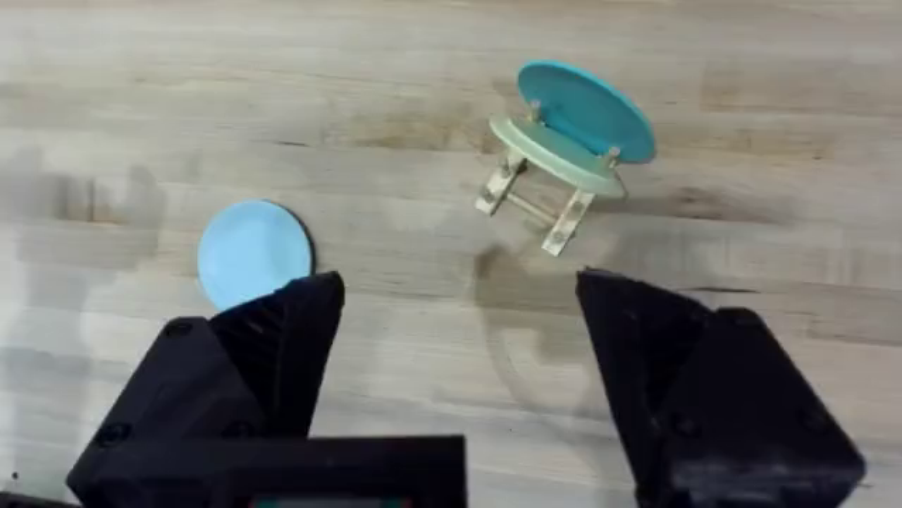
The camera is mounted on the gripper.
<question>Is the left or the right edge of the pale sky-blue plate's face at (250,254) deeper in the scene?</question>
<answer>left</answer>
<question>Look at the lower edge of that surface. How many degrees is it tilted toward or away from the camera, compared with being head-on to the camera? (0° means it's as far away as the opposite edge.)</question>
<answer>away by 1°</answer>
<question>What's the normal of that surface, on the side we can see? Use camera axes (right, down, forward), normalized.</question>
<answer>x=-0.17, y=0.01, z=-0.98</answer>
